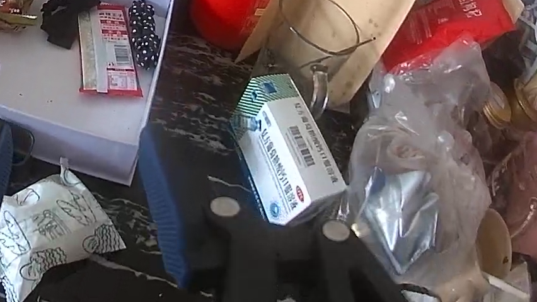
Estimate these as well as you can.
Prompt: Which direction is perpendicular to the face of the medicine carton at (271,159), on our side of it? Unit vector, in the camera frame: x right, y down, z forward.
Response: [-0.80, 0.15, -0.58]

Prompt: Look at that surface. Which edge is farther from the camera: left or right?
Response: Left

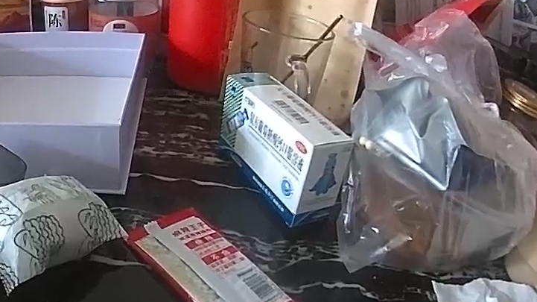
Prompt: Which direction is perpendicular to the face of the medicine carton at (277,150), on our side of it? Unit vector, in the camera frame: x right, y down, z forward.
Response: [-0.82, 0.13, -0.56]

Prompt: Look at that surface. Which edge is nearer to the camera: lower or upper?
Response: Upper

